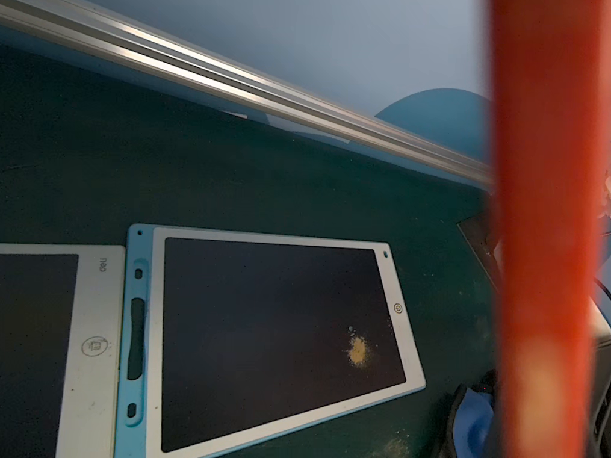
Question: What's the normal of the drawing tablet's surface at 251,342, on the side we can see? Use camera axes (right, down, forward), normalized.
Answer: (0.50, -0.47, -0.73)

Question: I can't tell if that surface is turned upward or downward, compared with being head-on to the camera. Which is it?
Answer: upward

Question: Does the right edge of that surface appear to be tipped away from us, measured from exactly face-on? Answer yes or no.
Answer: yes

